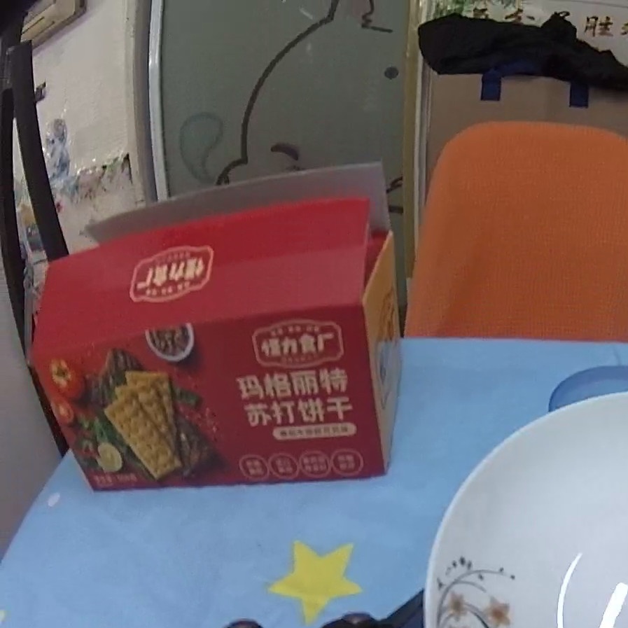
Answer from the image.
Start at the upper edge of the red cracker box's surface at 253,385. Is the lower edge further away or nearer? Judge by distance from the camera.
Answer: further away
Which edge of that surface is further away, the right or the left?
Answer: the left edge
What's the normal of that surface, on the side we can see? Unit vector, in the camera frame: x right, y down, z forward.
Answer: x=-0.22, y=0.40, z=-0.89
